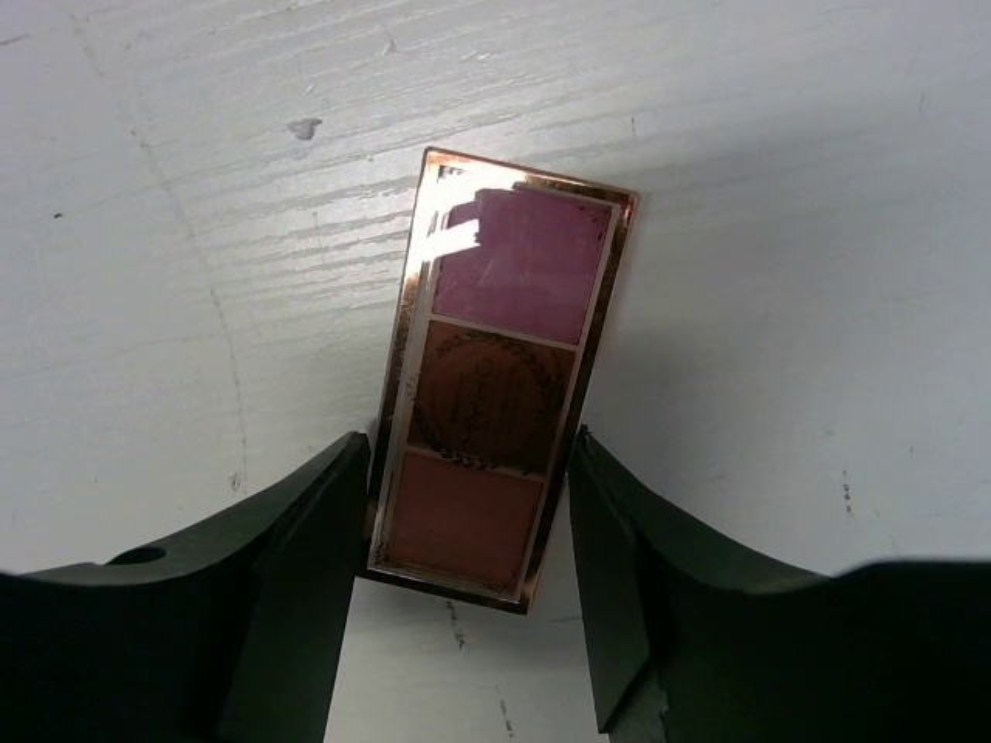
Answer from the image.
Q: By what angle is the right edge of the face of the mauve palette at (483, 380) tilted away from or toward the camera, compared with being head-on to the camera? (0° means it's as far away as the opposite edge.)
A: Toward the camera by 5 degrees.
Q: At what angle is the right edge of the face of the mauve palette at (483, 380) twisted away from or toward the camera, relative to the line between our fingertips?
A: Toward the camera by 3 degrees.
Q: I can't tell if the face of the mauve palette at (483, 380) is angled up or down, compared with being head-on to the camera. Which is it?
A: Down.
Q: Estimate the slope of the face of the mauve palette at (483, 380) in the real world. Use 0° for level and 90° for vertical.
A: 1 degree.
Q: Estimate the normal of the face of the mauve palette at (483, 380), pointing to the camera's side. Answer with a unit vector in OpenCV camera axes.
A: [-0.06, 0.22, -0.97]
